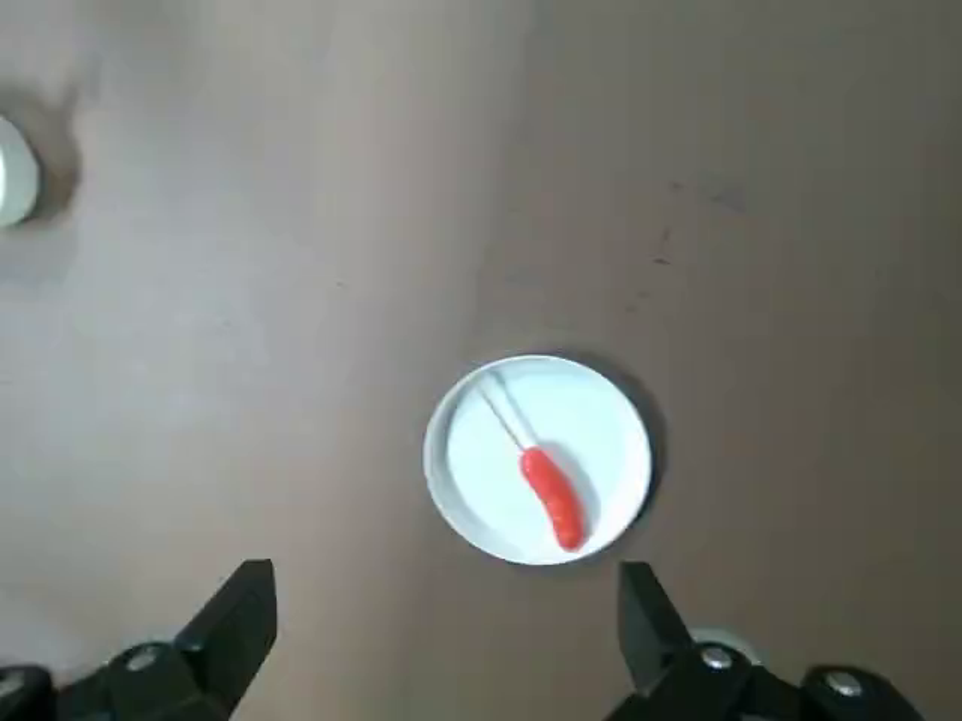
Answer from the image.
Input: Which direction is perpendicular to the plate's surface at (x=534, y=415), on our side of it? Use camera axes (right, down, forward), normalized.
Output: (-0.15, 0.22, -0.96)
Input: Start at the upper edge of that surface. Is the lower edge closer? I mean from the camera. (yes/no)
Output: No
